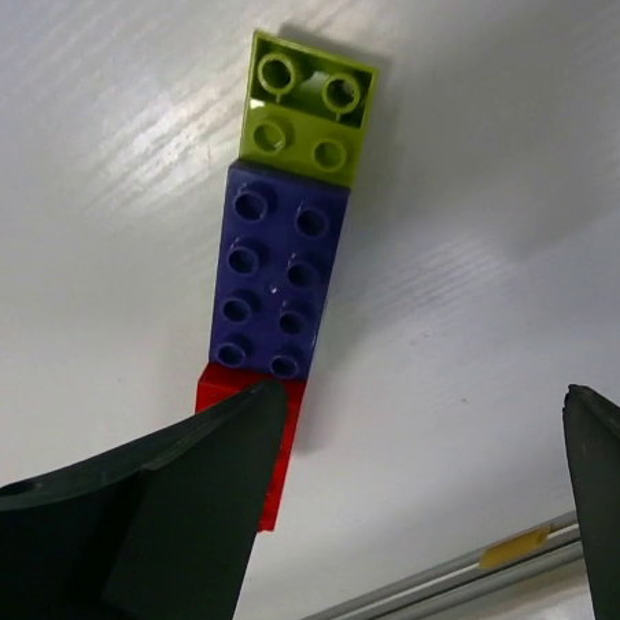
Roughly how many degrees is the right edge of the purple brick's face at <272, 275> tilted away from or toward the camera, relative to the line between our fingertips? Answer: 3 degrees away.
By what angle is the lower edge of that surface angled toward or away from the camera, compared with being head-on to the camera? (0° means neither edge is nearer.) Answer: 25 degrees away.
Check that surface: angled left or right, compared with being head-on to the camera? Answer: Left.
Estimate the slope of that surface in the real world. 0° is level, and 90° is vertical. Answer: 1 degree.
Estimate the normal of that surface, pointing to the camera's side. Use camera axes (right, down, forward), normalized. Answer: x=-0.15, y=0.47, z=-0.87
